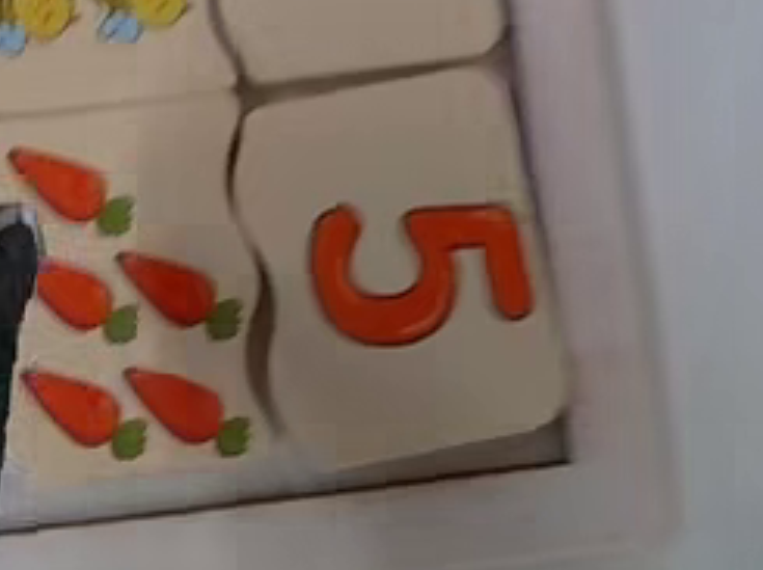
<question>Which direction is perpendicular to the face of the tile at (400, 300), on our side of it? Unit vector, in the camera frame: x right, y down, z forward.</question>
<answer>(0.09, 0.04, -0.99)</answer>
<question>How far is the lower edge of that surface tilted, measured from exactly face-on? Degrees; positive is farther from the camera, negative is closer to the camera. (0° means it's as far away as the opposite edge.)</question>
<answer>3</answer>
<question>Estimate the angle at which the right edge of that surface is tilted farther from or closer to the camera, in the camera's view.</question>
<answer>farther by 6°</answer>
